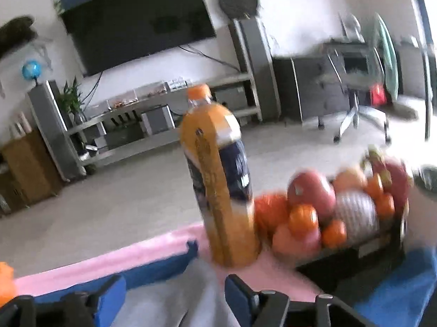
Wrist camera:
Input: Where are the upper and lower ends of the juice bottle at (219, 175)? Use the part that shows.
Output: (198, 85) and (237, 266)
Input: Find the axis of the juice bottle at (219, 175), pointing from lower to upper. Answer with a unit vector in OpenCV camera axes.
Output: x=-0.20, y=-0.92, z=-0.34
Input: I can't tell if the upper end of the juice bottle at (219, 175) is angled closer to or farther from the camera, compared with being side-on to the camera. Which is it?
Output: Closer
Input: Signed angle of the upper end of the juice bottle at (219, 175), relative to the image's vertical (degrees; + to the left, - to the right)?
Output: 12
